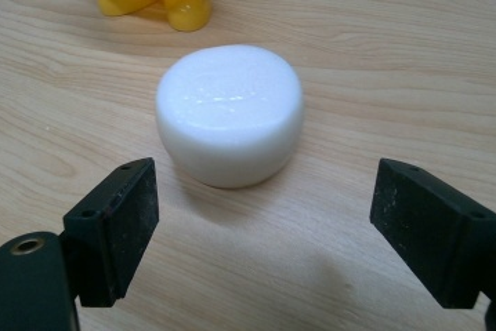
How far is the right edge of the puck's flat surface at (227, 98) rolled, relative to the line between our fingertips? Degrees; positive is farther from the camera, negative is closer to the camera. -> -2
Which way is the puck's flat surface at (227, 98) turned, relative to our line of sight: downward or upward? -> Up.
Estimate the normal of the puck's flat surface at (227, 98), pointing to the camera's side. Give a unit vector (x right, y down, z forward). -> x=0.00, y=-0.53, z=-0.85
